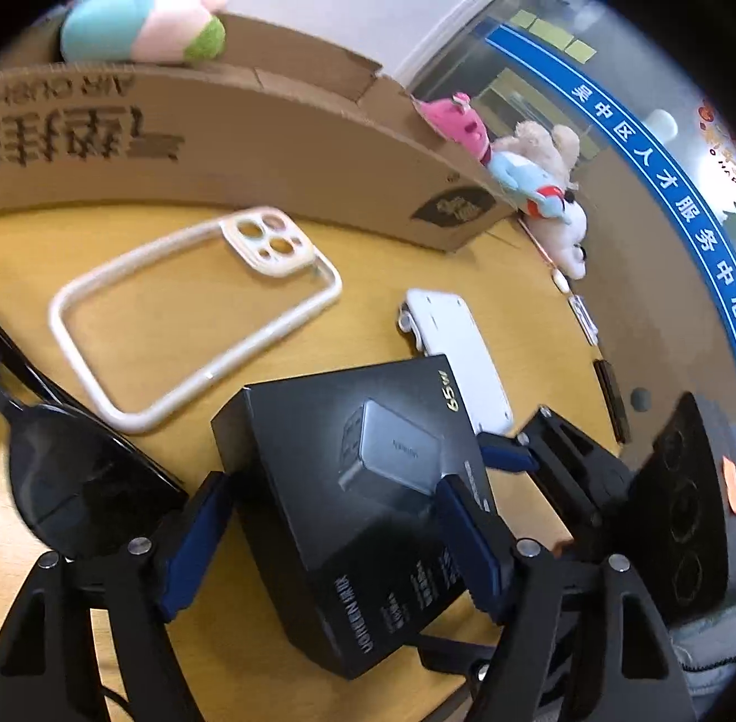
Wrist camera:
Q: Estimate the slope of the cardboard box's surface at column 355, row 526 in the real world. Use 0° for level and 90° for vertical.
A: 5°.
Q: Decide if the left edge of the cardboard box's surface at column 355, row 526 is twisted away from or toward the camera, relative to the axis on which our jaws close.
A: Toward.
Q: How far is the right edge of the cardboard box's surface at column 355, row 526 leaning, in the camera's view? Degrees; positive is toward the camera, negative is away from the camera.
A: -36
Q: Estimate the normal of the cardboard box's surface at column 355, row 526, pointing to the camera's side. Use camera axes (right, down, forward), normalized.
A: x=0.61, y=-0.35, z=-0.71
